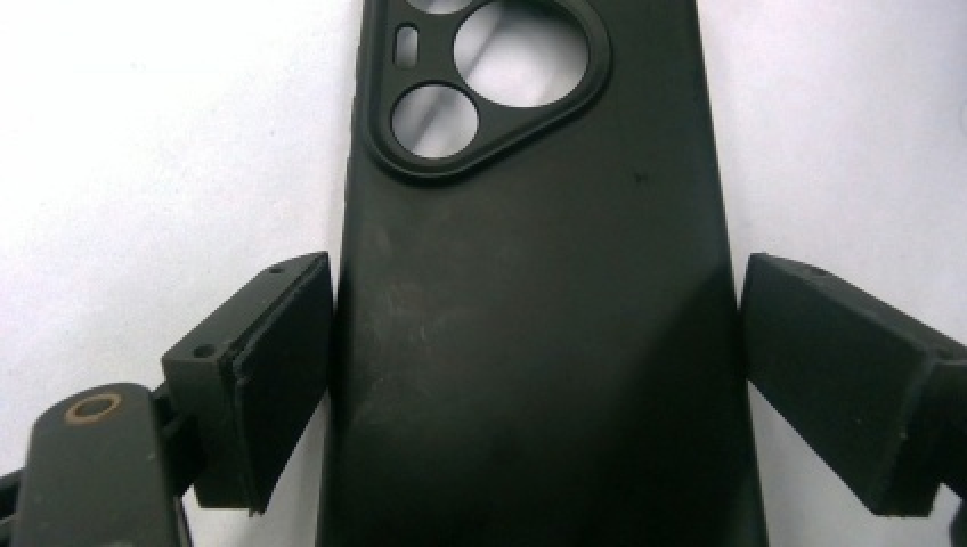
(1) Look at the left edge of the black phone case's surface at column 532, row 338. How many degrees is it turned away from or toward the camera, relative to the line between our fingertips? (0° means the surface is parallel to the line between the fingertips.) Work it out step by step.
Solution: Normal (right, down, forward): x=0.01, y=-0.24, z=-0.97
Line between the fingertips: x=1.00, y=0.00, z=0.00
Result: 1 degree toward
